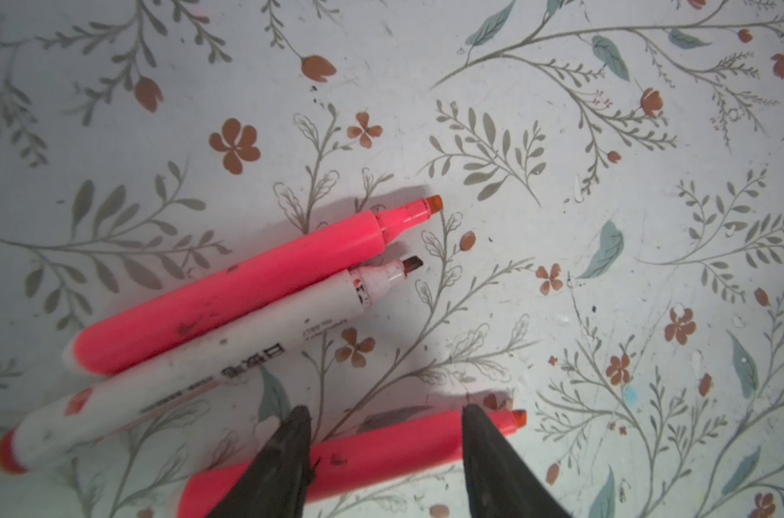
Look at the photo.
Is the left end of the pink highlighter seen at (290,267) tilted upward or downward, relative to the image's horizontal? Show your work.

Ends: left (66,364); right (442,201)
Result: Downward

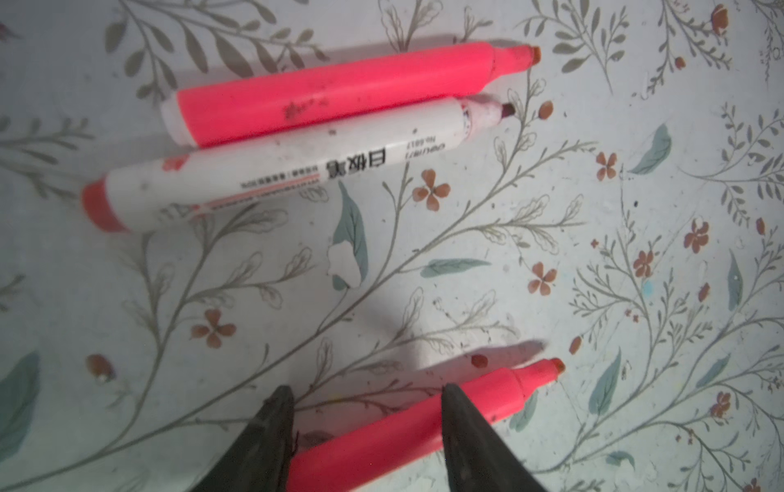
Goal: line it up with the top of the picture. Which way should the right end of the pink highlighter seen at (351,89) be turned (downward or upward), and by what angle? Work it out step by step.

Ends: right (540,52); left (165,126)
Result: Turn it 11 deg downward

